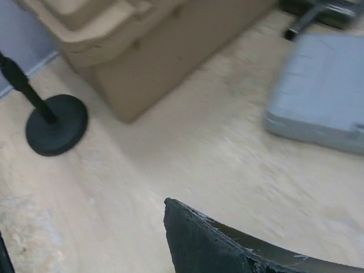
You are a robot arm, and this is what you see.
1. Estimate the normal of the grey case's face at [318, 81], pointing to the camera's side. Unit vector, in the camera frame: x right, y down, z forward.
[-0.11, -0.49, -0.86]
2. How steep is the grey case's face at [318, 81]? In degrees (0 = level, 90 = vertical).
1°
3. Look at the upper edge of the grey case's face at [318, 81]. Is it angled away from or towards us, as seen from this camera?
away from us
